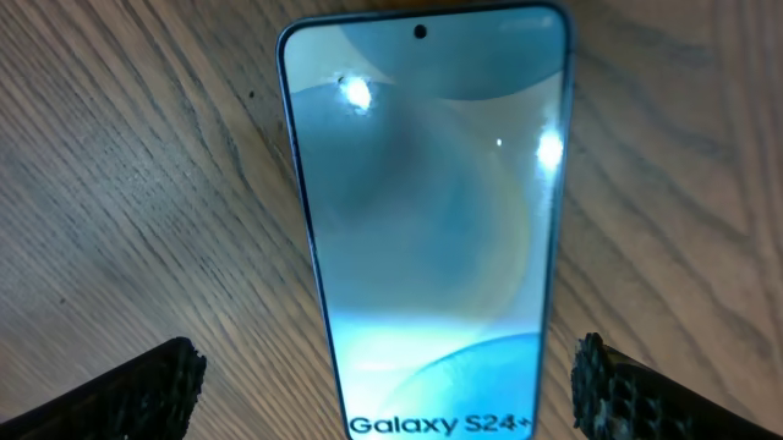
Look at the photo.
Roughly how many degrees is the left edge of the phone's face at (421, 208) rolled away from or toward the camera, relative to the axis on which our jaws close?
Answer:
2° away from the camera
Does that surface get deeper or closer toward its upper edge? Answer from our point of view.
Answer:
closer
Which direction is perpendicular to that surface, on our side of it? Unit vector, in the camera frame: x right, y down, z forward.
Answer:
x=-0.04, y=0.40, z=-0.91
